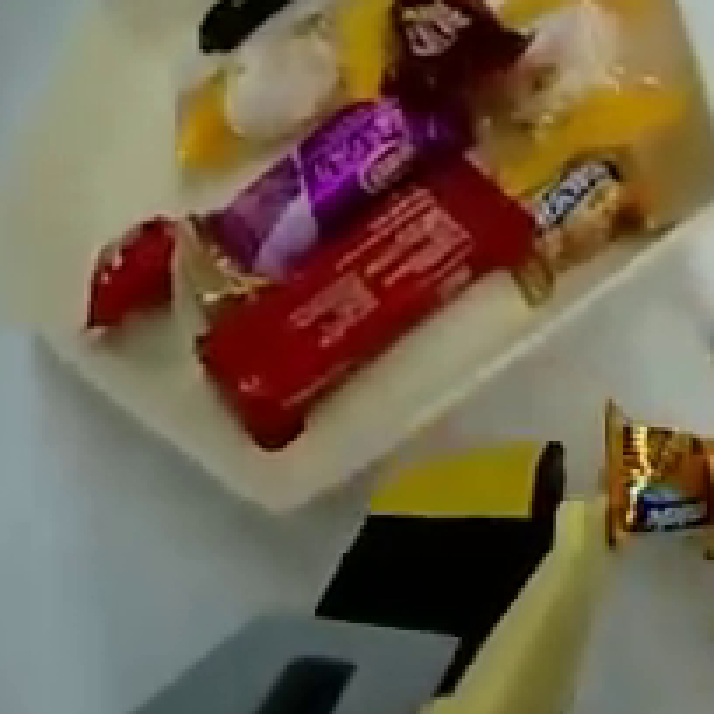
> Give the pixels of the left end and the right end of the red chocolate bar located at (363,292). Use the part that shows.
(221,398) and (507,187)
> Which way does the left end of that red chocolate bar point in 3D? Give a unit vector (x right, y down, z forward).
[-0.80, 0.60, 0.03]
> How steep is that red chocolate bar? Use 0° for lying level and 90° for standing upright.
2°
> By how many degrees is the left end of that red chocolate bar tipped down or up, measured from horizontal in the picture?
36° down
